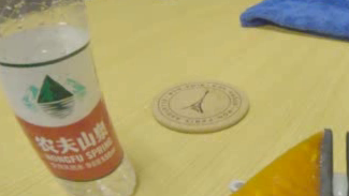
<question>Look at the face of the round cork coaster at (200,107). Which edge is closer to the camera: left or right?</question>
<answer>right</answer>
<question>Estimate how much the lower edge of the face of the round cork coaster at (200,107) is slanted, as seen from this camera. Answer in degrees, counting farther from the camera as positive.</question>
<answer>-55</answer>
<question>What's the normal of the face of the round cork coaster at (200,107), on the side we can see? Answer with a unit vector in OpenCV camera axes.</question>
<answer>(-0.15, -0.83, -0.53)</answer>
